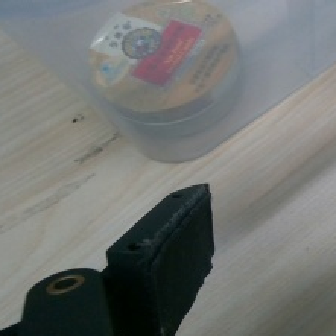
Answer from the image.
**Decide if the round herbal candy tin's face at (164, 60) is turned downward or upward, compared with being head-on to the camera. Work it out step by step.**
Normal (right, down, forward): (-0.37, -0.41, -0.83)
Result: Up.

